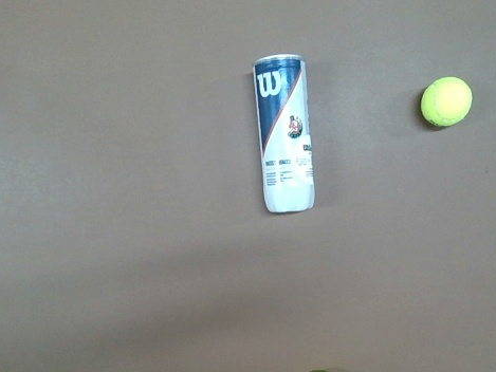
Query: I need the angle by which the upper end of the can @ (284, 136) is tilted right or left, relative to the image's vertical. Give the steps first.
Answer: Ends: upper (280, 54); lower (287, 211)
Result: left by 3°
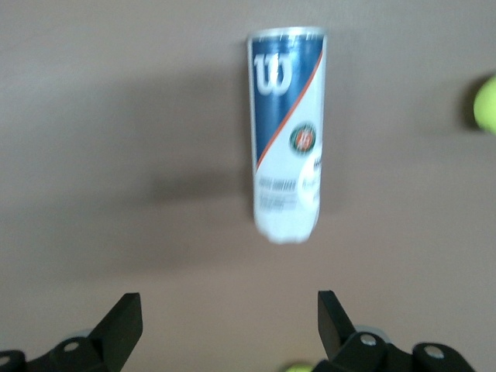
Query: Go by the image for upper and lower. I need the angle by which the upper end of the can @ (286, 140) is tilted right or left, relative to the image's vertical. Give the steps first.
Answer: Ends: upper (285, 27); lower (287, 243)
Result: left by 1°
